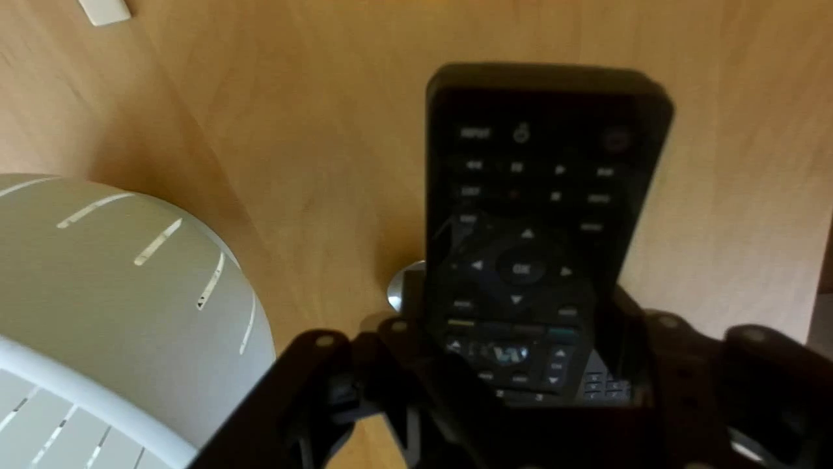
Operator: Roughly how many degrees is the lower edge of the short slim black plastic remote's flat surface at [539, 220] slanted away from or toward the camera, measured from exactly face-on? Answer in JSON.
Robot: {"direction": "away", "degrees": 32}
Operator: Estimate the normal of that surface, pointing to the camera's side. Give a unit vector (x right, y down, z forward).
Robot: (-0.08, 0.56, -0.83)
